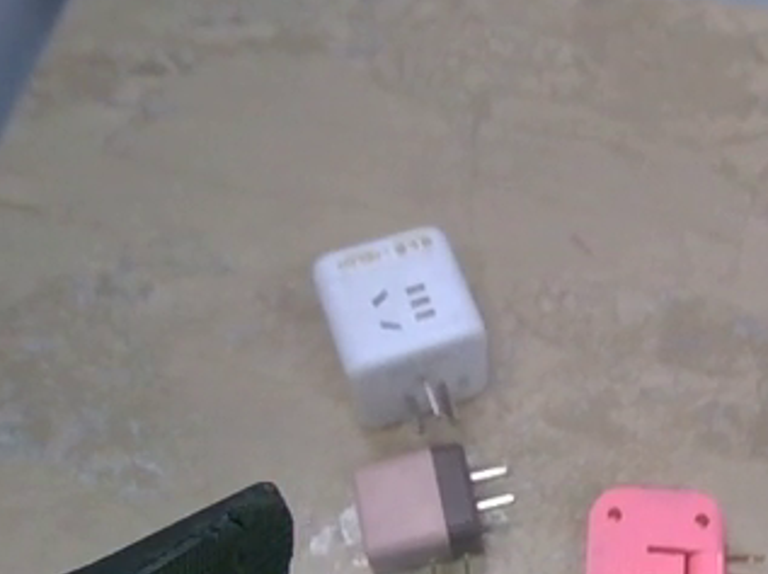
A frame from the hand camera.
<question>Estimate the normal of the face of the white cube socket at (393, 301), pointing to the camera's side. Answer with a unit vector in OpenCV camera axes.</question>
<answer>[-0.09, -0.51, -0.86]</answer>
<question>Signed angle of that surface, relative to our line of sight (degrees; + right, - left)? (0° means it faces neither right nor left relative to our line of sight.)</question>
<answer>-6</answer>
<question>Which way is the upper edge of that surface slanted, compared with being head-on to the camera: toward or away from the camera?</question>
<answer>away from the camera</answer>
